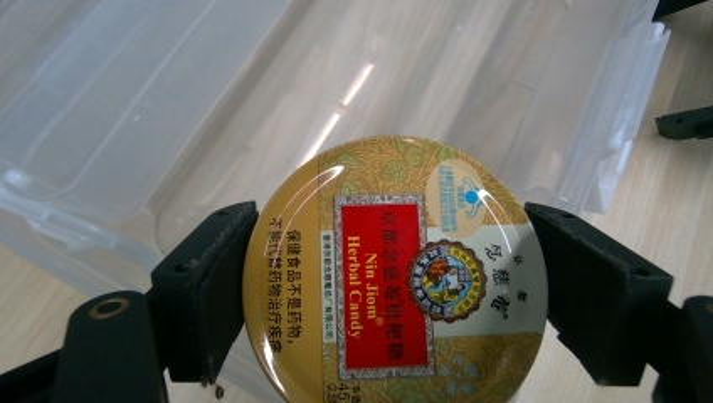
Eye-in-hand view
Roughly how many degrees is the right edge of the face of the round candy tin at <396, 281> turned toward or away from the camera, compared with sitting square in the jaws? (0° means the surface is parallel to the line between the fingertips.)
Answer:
away by 1 deg
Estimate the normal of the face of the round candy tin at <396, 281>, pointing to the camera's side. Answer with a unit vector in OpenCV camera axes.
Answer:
x=0.01, y=-0.16, z=-0.99
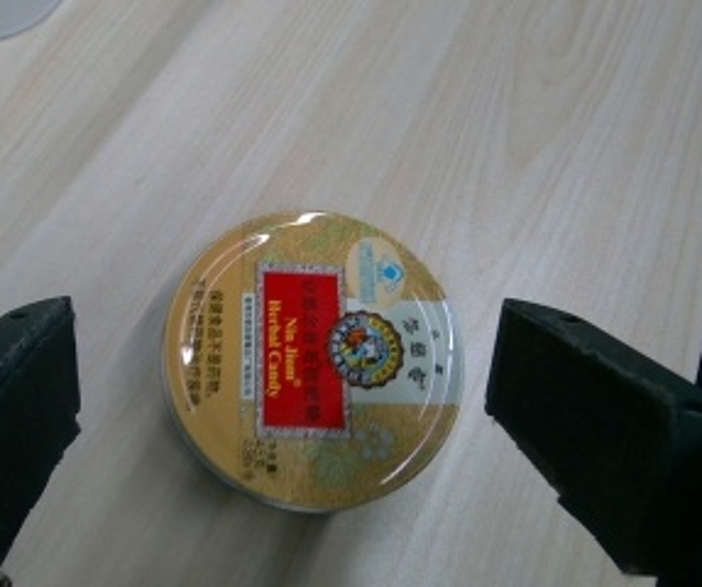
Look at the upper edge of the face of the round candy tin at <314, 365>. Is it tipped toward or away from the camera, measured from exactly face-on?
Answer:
away
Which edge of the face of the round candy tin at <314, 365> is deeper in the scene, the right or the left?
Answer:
right
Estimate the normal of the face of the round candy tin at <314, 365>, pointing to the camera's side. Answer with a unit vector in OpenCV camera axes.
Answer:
x=0.27, y=-0.32, z=-0.91
